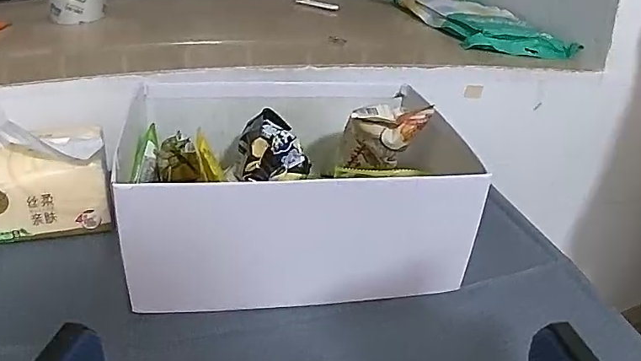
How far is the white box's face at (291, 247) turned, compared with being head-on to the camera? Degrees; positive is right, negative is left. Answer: 12
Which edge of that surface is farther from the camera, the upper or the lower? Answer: Lower.
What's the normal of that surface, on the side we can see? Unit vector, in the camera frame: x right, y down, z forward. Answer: [0.21, 0.51, -0.84]
